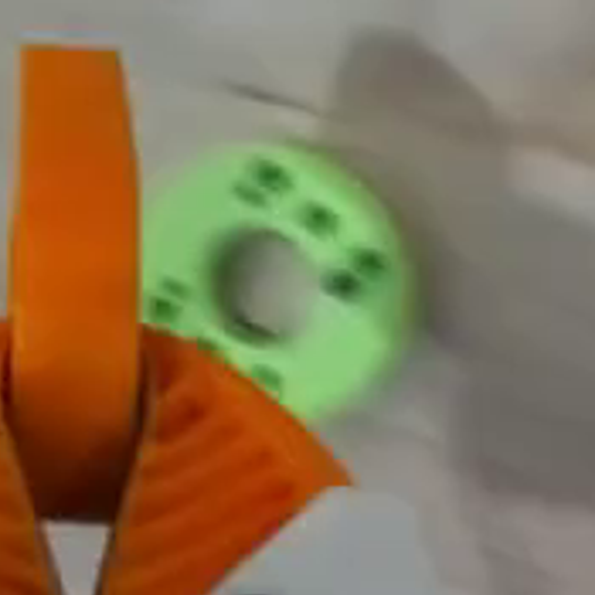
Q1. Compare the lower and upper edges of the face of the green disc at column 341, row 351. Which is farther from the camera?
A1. lower

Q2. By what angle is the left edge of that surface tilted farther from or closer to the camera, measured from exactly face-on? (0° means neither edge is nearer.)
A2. farther by 12 degrees

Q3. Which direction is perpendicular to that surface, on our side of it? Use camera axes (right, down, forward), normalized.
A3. x=-0.24, y=0.12, z=-0.96

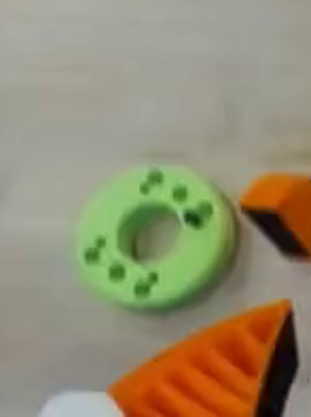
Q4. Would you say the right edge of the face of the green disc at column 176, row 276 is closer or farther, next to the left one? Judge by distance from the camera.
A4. closer

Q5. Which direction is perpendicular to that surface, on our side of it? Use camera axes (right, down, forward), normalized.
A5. x=-0.40, y=-0.37, z=-0.84

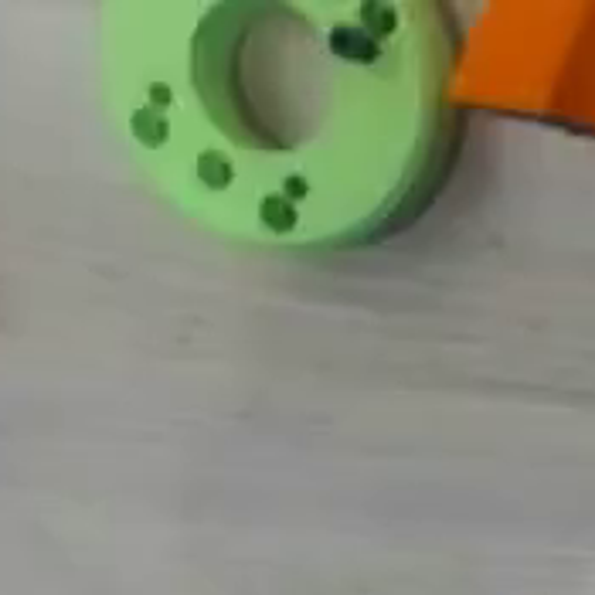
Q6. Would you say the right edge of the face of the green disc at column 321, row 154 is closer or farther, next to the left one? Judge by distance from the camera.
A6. closer

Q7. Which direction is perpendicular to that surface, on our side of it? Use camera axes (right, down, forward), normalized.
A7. x=-0.47, y=0.07, z=-0.88

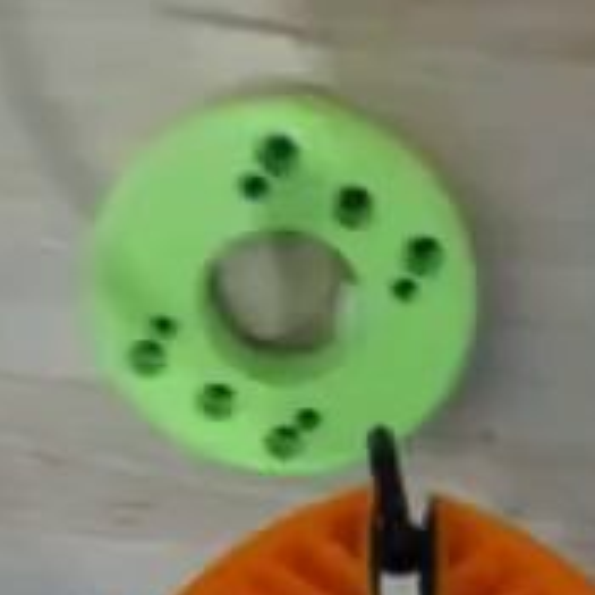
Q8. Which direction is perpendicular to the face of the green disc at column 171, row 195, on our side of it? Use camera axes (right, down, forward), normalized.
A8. x=-0.05, y=0.37, z=-0.93

